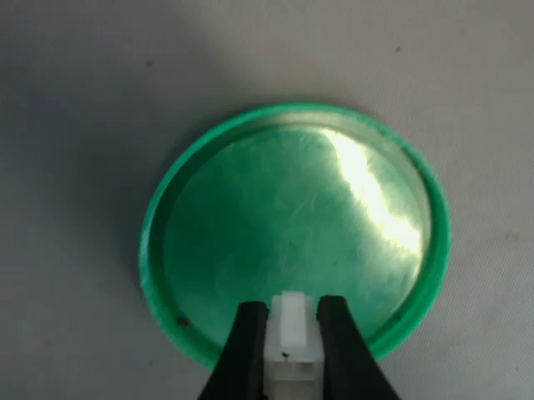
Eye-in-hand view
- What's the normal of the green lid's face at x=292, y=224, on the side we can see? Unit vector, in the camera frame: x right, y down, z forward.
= [0.10, 0.36, -0.93]
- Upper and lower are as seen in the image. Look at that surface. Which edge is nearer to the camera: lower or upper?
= Upper.
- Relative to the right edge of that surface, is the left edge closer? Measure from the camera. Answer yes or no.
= Yes.
